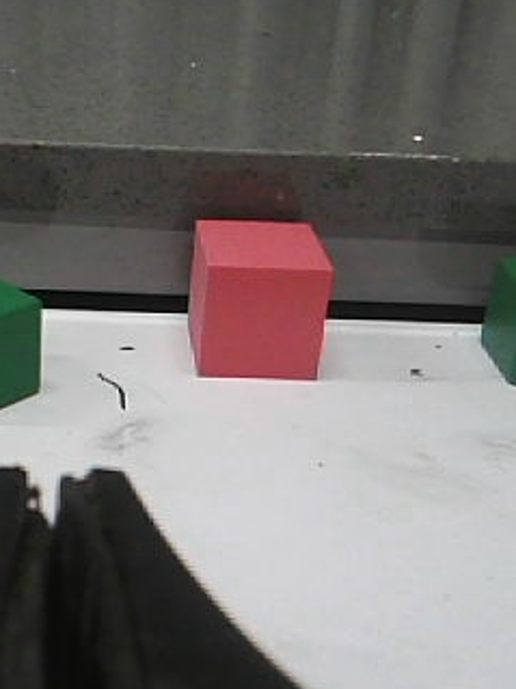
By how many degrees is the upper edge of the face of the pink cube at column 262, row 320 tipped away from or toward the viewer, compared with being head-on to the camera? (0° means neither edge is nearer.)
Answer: toward by 28°
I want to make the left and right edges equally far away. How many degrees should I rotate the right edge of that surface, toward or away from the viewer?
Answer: turn it toward the viewer by 8°
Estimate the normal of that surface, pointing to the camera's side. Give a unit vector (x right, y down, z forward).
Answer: [0.12, 0.48, -0.87]
